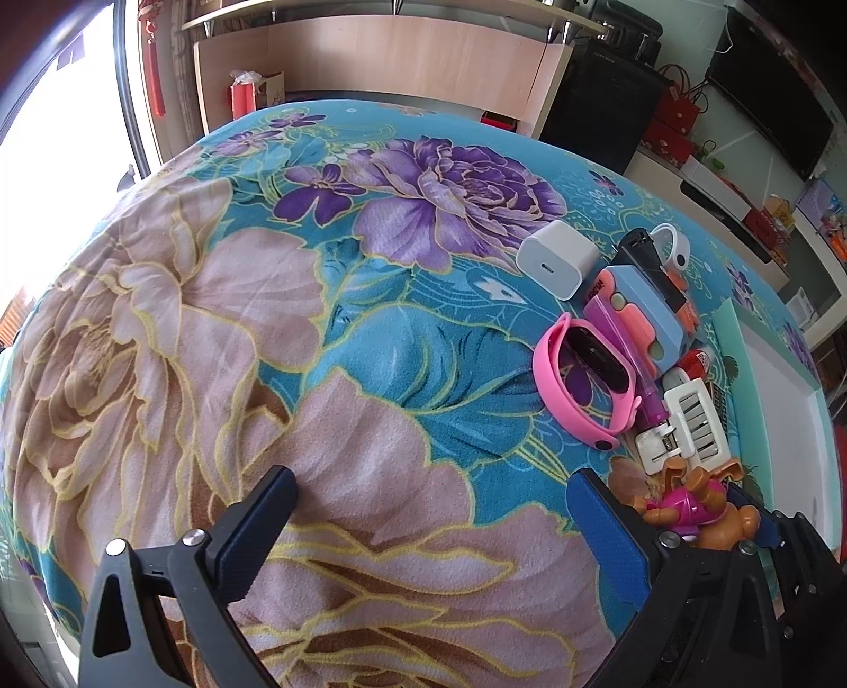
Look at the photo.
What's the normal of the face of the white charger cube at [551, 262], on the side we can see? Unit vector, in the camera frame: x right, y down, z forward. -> [-0.67, 0.51, -0.53]
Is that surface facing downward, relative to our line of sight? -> Yes
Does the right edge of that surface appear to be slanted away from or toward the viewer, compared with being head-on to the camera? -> Toward the viewer
